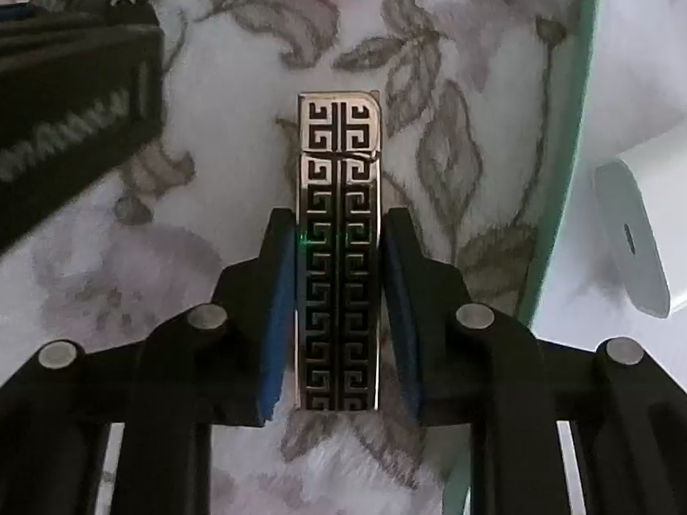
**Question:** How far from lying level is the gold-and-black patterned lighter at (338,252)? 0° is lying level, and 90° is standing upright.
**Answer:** 2°.

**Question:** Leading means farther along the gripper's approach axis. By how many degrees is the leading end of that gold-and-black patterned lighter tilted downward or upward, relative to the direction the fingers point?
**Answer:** 63° upward.

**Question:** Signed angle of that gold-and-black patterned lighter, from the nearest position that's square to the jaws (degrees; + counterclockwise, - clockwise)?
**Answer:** -1

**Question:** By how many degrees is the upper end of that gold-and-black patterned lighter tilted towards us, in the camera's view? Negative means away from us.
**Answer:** 7

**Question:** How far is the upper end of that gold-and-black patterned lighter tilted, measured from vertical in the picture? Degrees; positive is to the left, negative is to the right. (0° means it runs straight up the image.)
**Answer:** -1

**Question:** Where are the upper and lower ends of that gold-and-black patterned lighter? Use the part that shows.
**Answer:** (340,92) and (336,411)

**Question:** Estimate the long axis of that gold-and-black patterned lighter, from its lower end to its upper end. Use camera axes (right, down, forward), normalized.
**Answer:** x=0.01, y=-0.99, z=-0.11

